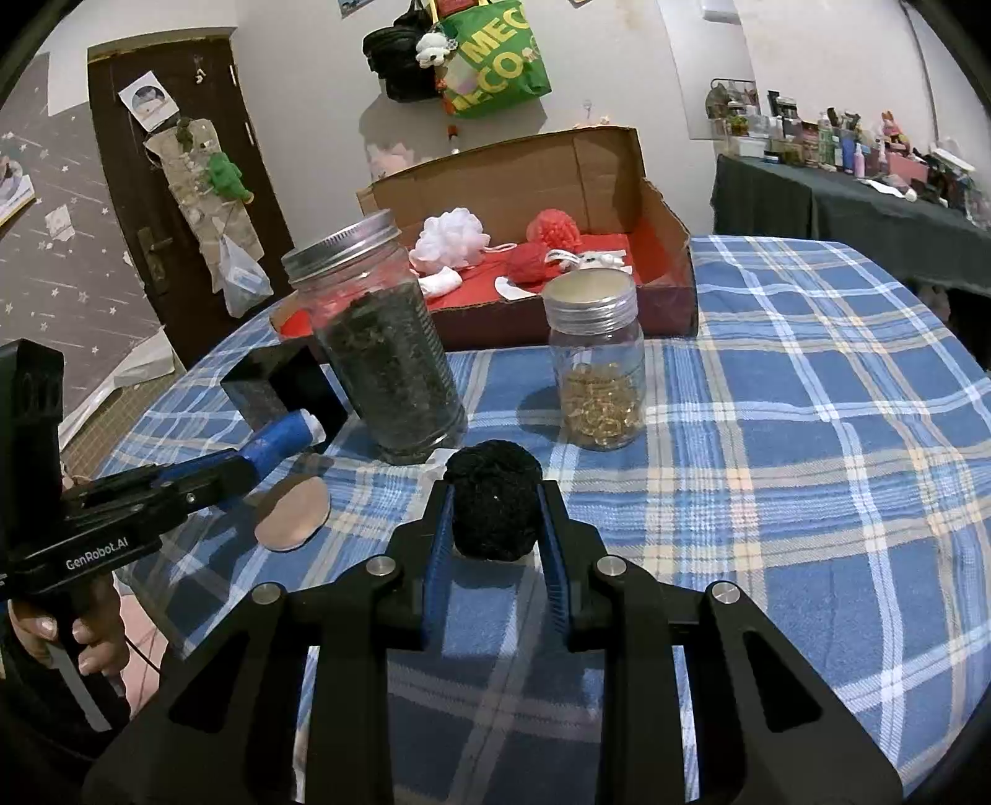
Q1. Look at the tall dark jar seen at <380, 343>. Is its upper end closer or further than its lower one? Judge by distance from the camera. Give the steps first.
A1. Ends: upper <336, 227>; lower <430, 458>
Axis, lower to upper (right, down, forward): x=-0.22, y=-0.78, z=-0.59
Result: closer

